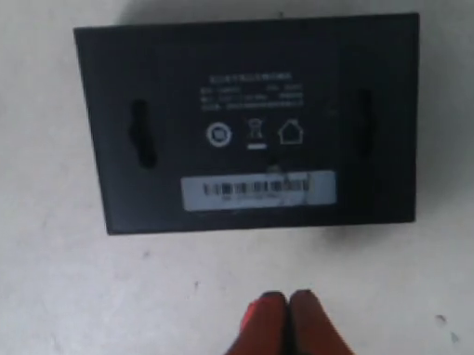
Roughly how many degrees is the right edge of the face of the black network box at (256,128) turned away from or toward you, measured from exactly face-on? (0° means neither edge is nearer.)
Toward me by 2°.
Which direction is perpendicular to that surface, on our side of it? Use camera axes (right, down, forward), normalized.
x=-0.08, y=0.19, z=-0.98
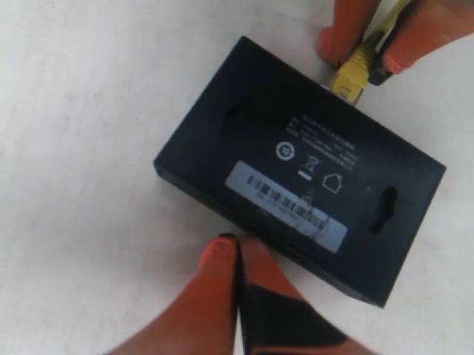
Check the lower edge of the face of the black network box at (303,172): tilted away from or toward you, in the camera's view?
Toward me.
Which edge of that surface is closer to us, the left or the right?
The left edge.
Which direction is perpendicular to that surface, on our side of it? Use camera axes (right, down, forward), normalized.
x=0.14, y=-0.15, z=-0.98
